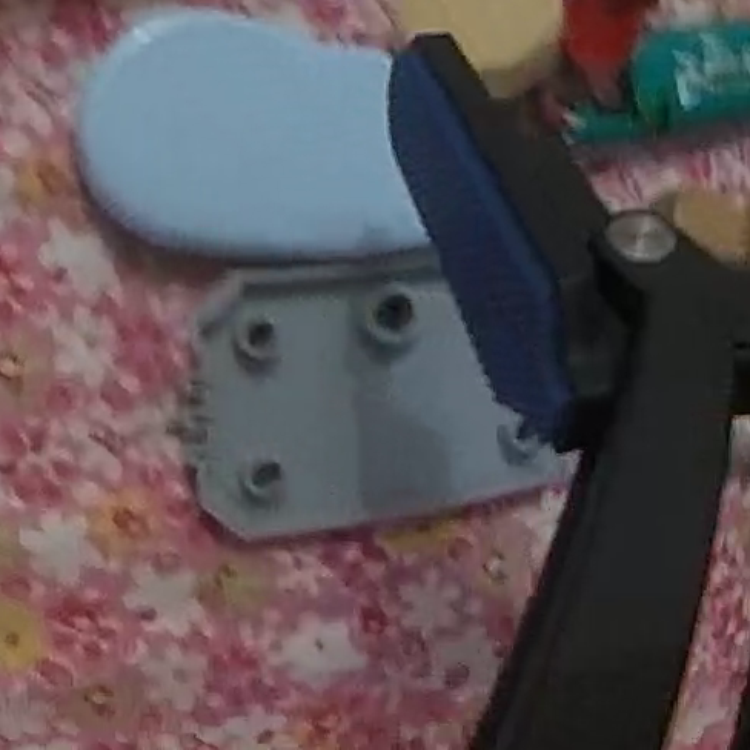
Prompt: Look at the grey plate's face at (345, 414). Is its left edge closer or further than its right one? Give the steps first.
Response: Normal (right, down, forward): x=0.33, y=0.01, z=-0.94
Result: closer

